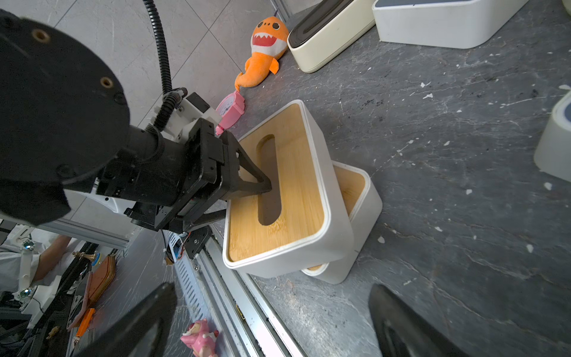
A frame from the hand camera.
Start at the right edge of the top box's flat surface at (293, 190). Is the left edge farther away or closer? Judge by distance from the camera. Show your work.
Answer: Normal (right, down, forward): (-0.57, -0.42, -0.71)
Result: farther away
